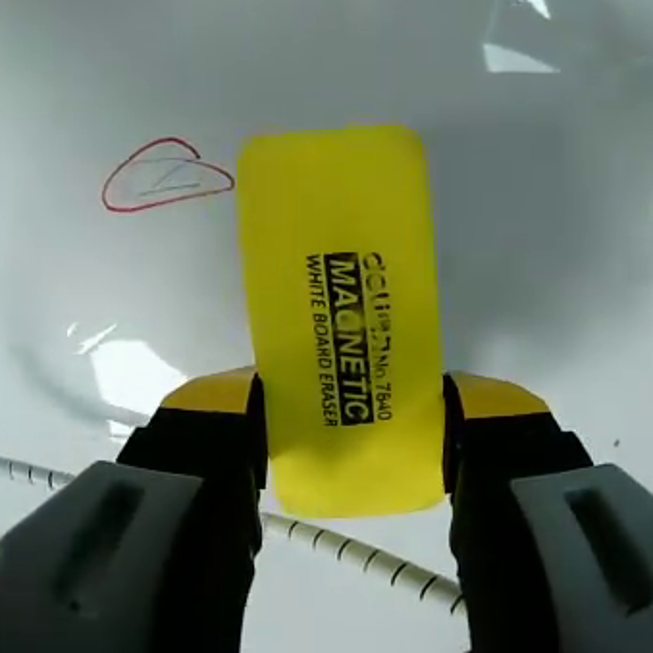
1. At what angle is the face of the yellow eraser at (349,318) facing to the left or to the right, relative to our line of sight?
1 deg to the left
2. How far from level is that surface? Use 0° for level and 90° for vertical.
4 deg
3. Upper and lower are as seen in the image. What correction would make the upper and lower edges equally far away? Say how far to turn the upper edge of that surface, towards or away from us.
turn it 9 deg away from us
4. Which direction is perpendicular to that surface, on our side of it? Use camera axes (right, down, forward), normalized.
[-0.07, 0.18, -0.98]
